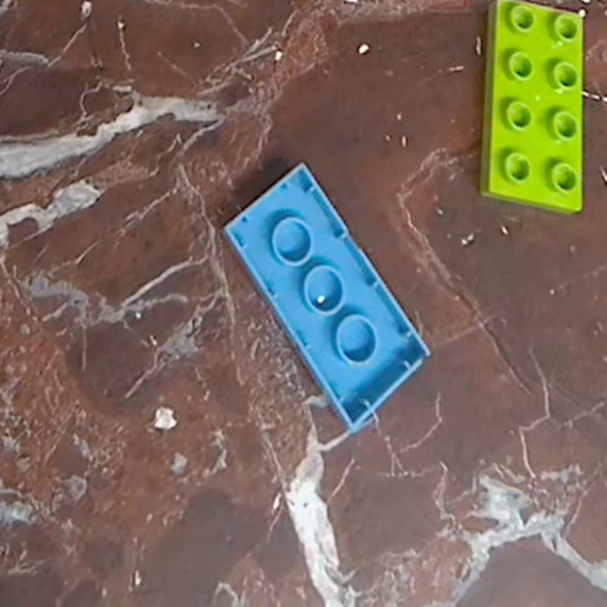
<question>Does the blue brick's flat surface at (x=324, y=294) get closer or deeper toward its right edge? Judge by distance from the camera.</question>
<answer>Deeper.</answer>
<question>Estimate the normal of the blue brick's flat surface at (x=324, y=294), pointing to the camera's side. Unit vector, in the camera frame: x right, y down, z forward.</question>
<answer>x=0.20, y=-0.02, z=-0.98</answer>
